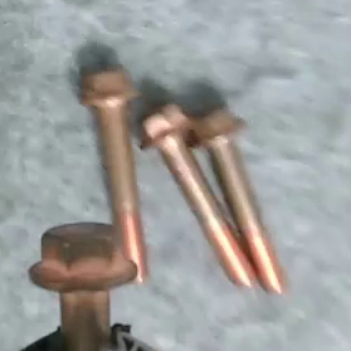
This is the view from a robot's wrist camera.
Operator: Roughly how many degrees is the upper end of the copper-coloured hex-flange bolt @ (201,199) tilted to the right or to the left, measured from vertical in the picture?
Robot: left by 27 deg
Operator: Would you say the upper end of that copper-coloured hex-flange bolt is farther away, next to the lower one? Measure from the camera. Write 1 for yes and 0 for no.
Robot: 0
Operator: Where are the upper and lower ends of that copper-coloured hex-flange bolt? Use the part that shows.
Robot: (156,111) and (246,287)
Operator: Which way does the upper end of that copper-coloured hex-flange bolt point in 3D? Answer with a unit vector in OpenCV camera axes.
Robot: (-0.45, -0.84, -0.29)
